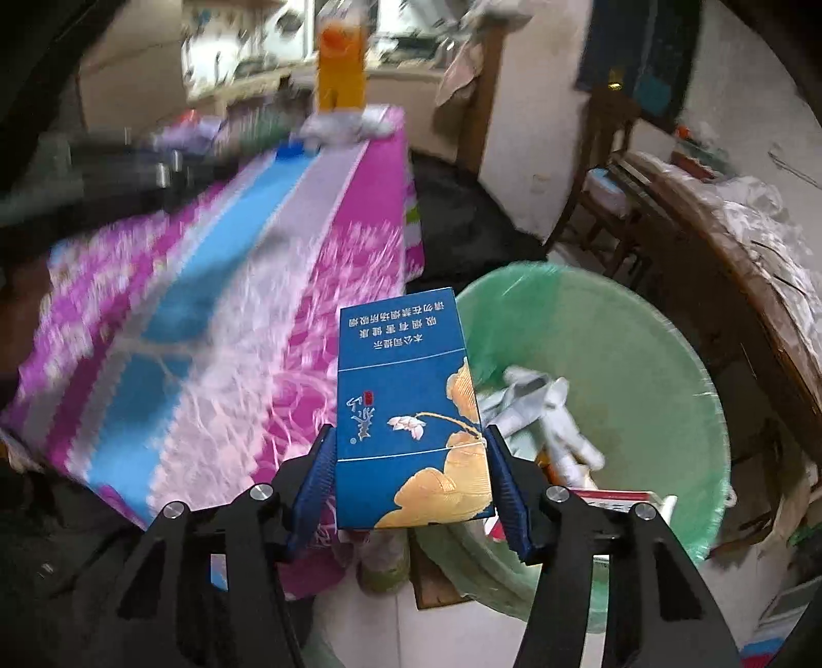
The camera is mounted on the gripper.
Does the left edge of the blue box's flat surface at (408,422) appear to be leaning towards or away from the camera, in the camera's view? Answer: Away.
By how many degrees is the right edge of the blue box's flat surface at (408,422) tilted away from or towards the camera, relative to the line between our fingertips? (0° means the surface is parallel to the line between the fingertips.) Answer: Towards by 10°.
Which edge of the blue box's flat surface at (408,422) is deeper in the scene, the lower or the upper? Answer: Upper.
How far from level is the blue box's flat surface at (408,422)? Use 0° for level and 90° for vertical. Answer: 16°.
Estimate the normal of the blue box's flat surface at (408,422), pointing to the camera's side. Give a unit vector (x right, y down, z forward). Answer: [-0.18, -0.57, -0.80]
